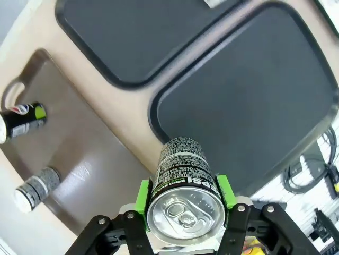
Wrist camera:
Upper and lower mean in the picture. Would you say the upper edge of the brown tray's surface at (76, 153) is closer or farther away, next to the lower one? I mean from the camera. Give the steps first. Normal (right, down, forward): [-0.07, 0.26, -0.96]
Result: Closer.
